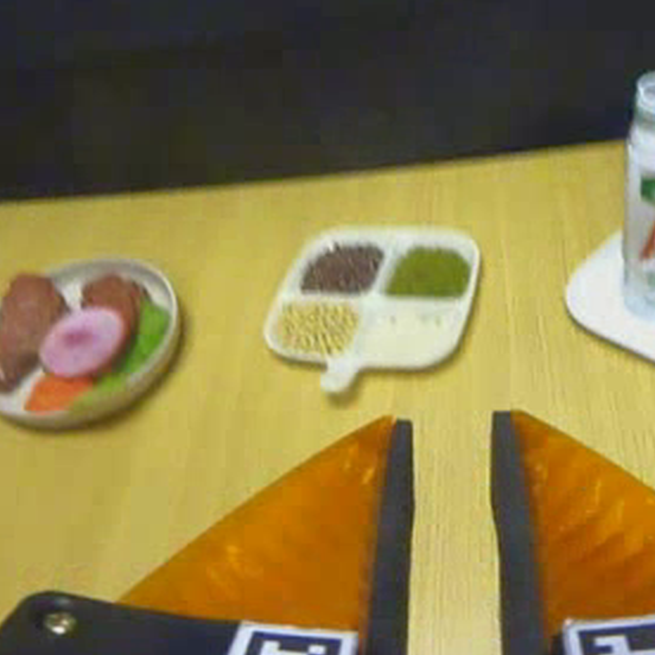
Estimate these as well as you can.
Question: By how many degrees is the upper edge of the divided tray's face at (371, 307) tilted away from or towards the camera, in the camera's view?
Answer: away from the camera by 43 deg

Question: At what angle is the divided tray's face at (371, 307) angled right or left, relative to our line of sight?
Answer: left by 13 deg

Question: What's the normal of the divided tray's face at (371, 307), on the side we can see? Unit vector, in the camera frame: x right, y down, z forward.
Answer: [-0.20, -0.66, -0.73]

